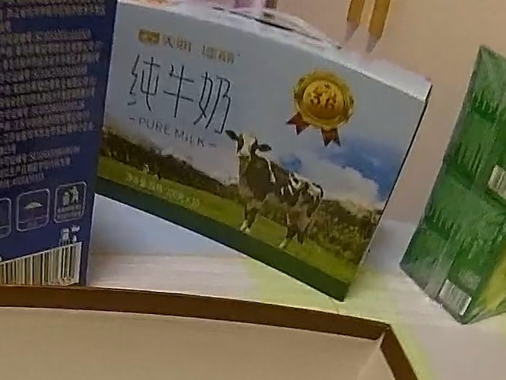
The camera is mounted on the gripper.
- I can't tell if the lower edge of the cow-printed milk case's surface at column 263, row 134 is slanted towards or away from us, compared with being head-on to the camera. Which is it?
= Away from us.
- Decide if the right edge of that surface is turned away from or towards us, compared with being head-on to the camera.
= Towards us.
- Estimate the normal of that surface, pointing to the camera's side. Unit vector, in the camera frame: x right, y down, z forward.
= x=-0.31, y=0.31, z=-0.90
